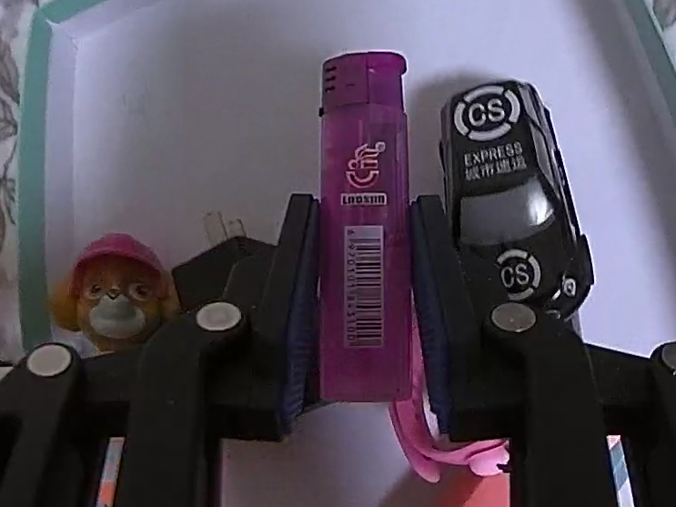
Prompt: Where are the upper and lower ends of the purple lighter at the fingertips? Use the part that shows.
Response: (361, 51) and (365, 404)

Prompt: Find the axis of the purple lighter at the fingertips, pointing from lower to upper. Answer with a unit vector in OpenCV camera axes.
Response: (0.00, -1.00, 0.05)

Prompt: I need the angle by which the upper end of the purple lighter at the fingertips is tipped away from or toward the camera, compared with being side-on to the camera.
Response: 6 degrees away from the camera.

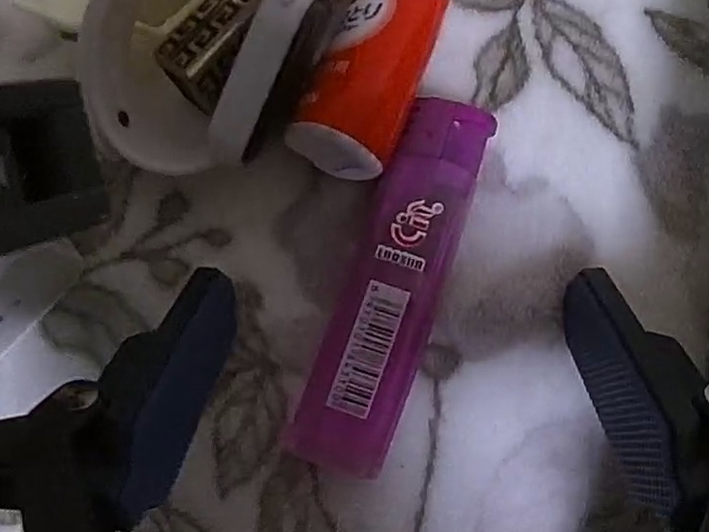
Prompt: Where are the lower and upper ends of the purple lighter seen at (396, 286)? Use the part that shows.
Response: (329, 469) and (459, 101)

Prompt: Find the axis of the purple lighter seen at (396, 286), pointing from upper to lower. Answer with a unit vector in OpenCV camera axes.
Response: (-0.34, 0.93, -0.13)

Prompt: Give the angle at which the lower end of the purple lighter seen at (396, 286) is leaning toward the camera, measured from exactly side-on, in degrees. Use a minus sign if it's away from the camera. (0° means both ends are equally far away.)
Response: 7

